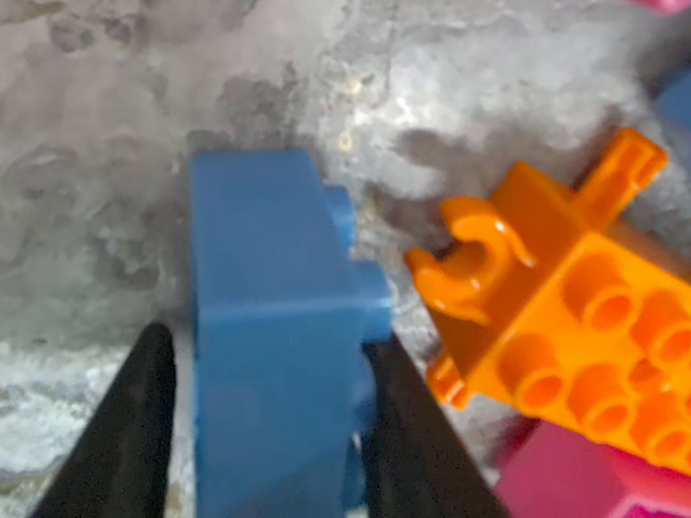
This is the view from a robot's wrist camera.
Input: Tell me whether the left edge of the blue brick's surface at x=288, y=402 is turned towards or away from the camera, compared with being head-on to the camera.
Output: towards
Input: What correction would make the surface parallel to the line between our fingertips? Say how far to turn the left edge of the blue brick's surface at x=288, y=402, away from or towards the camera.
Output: turn it 7 degrees away from the camera
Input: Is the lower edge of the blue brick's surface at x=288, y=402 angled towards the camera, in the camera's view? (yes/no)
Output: no
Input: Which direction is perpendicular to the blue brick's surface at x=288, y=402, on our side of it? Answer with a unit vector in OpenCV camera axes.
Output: [0.25, 0.62, -0.74]
